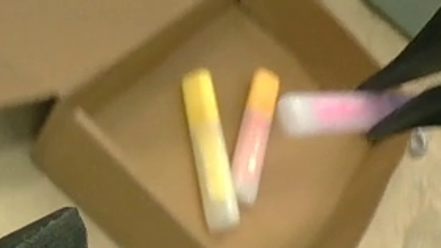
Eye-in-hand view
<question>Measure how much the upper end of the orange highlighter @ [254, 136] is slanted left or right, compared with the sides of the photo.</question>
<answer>Right by 12°</answer>
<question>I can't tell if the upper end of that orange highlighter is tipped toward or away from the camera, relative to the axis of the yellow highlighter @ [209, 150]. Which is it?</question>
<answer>Away</answer>
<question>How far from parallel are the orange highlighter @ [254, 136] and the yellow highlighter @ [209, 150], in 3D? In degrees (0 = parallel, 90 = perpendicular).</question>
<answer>24°</answer>
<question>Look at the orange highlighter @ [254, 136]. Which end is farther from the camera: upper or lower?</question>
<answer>Upper</answer>
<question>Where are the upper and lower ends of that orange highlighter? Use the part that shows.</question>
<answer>[268, 70] and [239, 204]</answer>
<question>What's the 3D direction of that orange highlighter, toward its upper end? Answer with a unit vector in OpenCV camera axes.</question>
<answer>(0.20, -0.78, 0.60)</answer>
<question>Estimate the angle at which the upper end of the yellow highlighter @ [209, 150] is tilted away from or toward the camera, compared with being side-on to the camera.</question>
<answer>Away by 23°</answer>
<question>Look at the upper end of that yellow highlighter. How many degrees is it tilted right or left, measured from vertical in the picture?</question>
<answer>Left by 11°</answer>
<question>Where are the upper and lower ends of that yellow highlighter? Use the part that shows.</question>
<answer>[194, 70] and [224, 231]</answer>
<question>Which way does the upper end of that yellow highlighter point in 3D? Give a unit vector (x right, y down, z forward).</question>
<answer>(-0.17, -0.89, 0.42)</answer>
